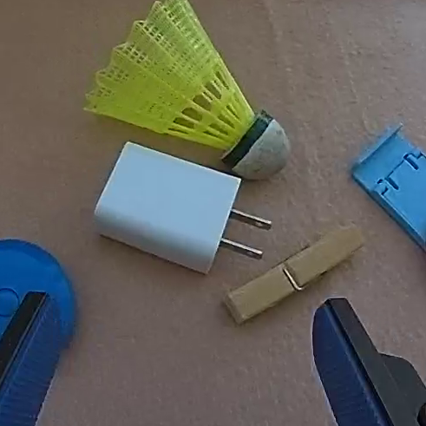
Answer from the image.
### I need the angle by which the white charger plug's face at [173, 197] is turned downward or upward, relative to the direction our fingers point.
42° up

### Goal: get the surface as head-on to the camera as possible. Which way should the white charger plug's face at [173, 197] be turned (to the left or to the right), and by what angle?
turn it 2° left

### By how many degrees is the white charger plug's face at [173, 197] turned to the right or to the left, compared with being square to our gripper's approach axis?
4° right

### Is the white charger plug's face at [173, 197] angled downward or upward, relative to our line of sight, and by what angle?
23° up

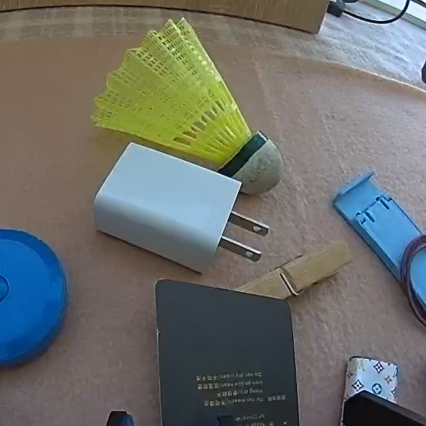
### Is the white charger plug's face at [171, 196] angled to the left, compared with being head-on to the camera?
no

